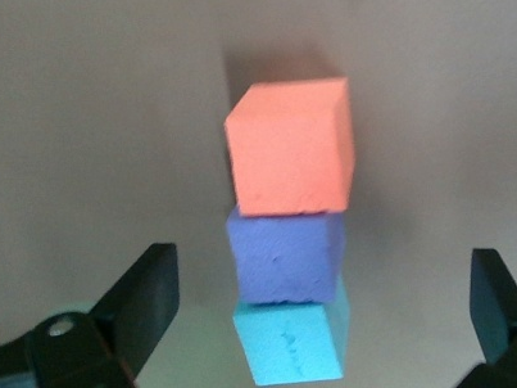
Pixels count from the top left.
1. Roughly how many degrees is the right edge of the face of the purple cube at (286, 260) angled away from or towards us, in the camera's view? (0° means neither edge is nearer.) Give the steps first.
Normal (right, down, forward): x=-0.26, y=0.51, z=-0.82
Result: 15° towards
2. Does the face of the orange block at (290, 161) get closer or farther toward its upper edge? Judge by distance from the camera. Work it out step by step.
Normal (right, down, forward): x=-0.26, y=0.50, z=-0.83
Result: Closer
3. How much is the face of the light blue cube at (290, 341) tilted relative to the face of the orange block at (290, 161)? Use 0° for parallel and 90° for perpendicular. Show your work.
Normal (right, down, forward): x=-0.25, y=0.51, z=-0.82
Other normal: x=-0.26, y=0.50, z=-0.83
Result: 1°
